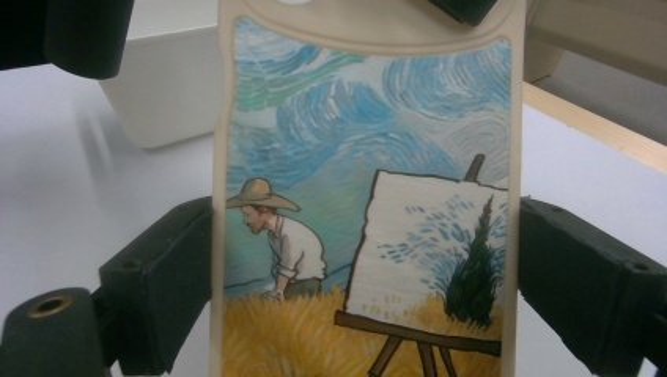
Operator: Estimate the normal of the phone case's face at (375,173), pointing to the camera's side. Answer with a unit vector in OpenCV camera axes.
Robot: [0.01, -0.03, -1.00]
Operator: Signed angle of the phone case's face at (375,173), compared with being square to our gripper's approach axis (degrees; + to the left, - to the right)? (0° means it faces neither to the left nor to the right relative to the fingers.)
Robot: 0
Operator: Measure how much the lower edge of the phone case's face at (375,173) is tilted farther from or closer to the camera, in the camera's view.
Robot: Closer by 4°.
